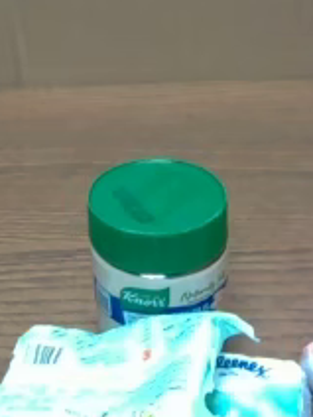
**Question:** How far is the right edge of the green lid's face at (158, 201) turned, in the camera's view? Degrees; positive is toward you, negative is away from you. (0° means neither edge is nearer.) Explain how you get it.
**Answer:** Normal (right, down, forward): [-0.03, -0.80, -0.60]
Result: 3

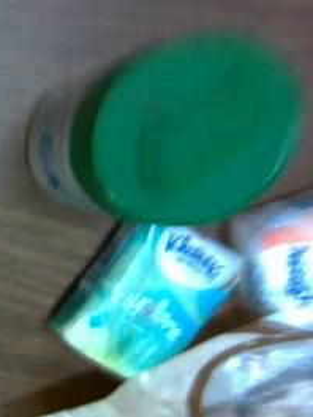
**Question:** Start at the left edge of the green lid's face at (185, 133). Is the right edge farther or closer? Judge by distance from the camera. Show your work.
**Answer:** Normal (right, down, forward): [0.42, 0.20, -0.89]
Result: Farther.

